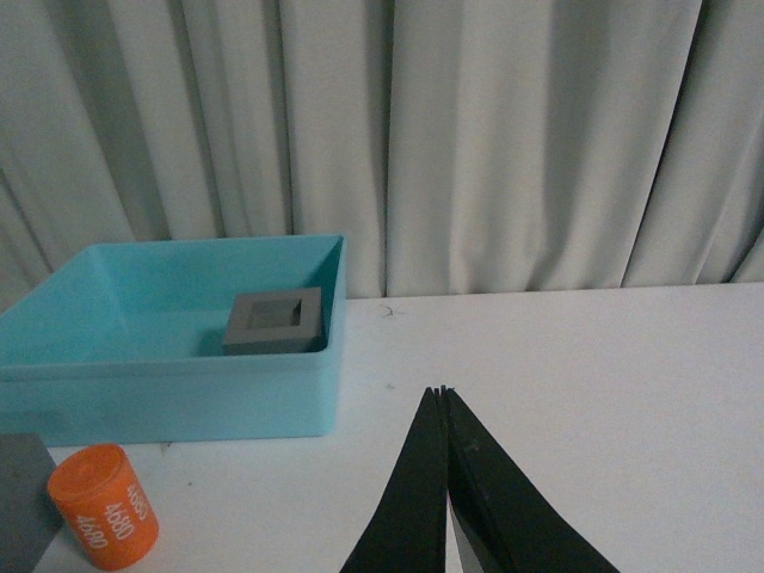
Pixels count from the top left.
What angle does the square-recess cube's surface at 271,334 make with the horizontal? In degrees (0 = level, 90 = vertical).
1 degree

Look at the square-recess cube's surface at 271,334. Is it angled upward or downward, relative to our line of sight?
up

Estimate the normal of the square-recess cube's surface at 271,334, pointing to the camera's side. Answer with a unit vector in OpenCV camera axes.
(-0.01, -0.86, -0.51)

